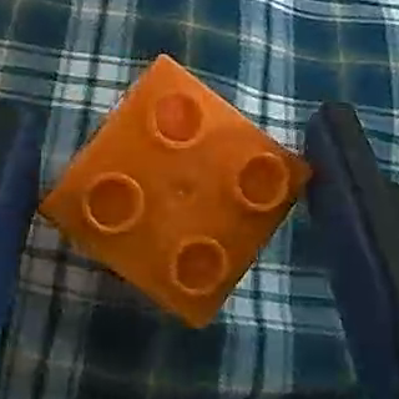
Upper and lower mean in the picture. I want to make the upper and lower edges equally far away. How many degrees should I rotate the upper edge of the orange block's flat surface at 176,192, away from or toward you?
Turn it 6 deg toward me
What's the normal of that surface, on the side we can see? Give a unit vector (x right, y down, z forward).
[0.13, -0.09, -0.99]
